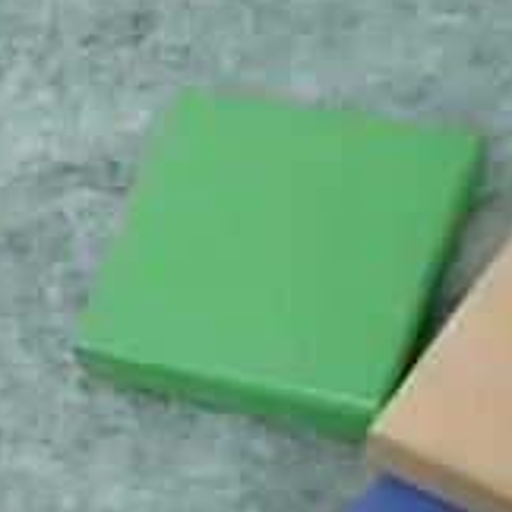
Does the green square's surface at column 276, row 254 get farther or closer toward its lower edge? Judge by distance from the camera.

closer

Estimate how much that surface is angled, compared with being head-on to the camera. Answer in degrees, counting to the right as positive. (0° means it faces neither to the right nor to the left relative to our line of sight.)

0

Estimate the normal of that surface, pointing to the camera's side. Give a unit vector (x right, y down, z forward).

x=-0.01, y=-0.51, z=-0.86

